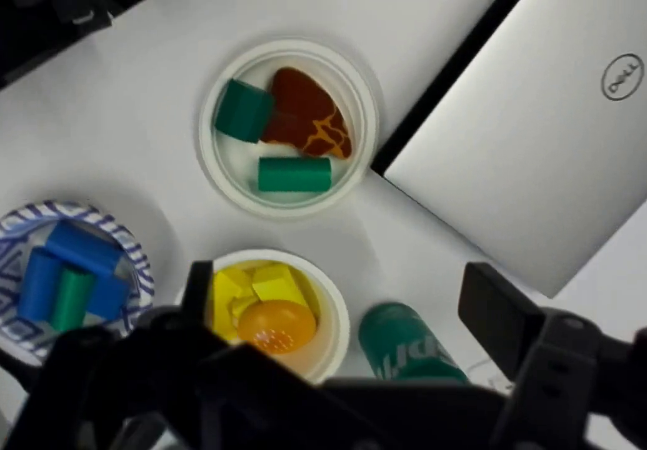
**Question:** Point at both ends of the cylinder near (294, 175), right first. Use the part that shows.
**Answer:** (331, 175) and (257, 175)

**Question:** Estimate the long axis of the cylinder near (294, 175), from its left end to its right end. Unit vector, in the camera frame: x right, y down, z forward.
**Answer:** [0.97, -0.01, 0.24]

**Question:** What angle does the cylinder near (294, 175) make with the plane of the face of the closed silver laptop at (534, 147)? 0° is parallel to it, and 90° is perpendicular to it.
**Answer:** 2 deg.

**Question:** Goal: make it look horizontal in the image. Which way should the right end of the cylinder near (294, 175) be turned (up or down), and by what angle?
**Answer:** 0 deg.

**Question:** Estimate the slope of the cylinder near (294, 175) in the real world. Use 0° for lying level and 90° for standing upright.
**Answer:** 2 deg.

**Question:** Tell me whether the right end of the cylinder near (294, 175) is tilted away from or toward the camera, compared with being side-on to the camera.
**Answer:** Away from the camera.

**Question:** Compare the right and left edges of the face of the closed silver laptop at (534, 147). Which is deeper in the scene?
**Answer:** The right edge.

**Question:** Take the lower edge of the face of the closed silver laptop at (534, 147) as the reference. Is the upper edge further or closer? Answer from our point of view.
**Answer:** Closer.

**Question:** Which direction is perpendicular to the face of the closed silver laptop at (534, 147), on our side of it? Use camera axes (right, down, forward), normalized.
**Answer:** [0.20, 0.33, -0.92]

